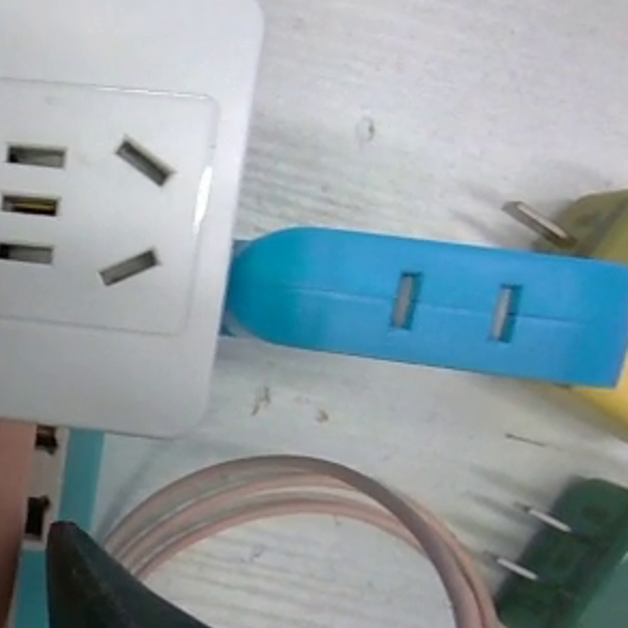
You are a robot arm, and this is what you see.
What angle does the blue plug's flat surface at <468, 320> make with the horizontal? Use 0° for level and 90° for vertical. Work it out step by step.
Normal (right, down, forward): x=0.31, y=0.02, z=-0.95
Up: x=0.31, y=0.04, z=-0.95
Result: 1 degree
